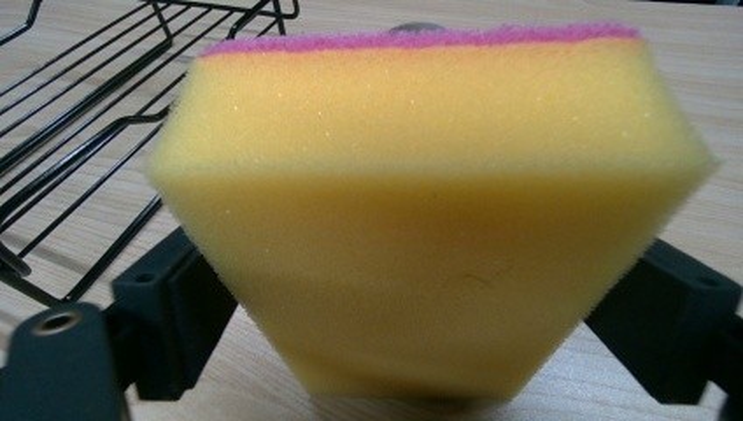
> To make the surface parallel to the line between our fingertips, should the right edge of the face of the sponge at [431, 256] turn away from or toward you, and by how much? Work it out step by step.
Normal (right, down, forward): [-0.05, 0.77, -0.63]
Line between the fingertips: [1.00, 0.01, 0.01]
Result: turn it away from me by 3°
